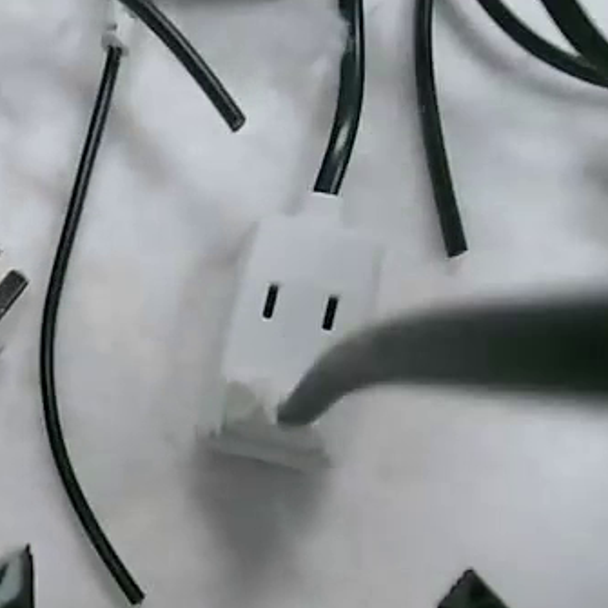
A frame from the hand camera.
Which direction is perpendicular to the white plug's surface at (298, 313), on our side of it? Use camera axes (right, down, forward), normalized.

[0.17, -0.13, -0.98]

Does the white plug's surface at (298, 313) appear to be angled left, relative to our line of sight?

no

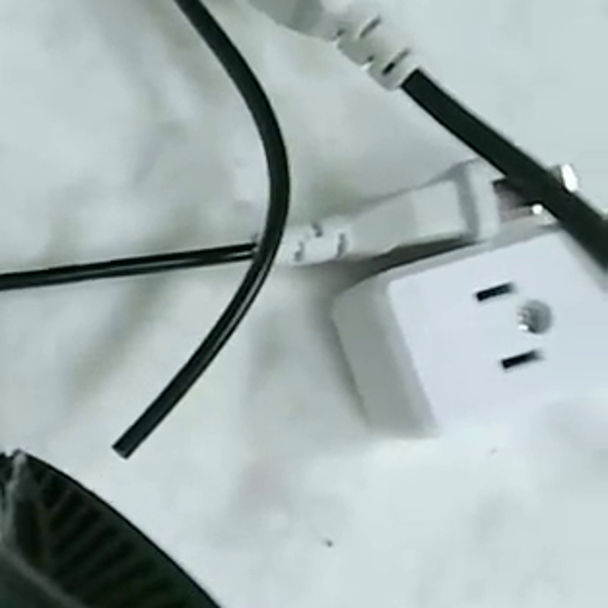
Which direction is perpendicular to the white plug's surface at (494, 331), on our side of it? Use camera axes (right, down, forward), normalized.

[0.31, -0.32, -0.89]

